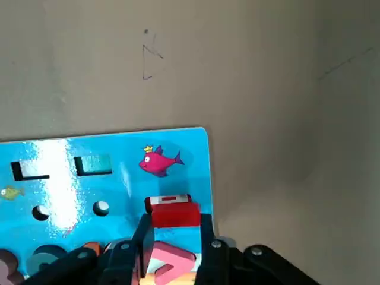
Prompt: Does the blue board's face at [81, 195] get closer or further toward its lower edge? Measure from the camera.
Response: Further.

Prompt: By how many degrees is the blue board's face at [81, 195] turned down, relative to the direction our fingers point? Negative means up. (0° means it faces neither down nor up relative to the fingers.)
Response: 5

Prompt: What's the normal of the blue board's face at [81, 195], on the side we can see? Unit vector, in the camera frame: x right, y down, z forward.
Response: [-0.01, 0.19, -0.98]

